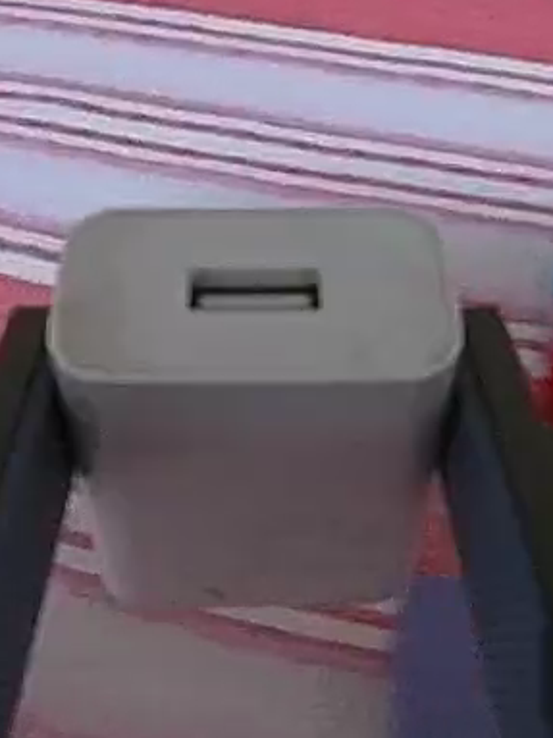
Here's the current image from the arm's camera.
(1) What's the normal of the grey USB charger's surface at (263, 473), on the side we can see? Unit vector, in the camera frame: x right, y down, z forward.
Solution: [0.02, 0.77, -0.64]
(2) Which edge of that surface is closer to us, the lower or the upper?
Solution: upper
